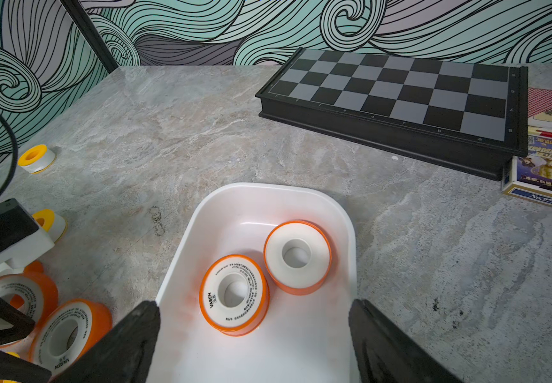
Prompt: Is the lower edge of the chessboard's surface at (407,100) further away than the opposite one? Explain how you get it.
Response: Normal (right, down, forward): (-0.08, -0.59, -0.81)
Result: No.

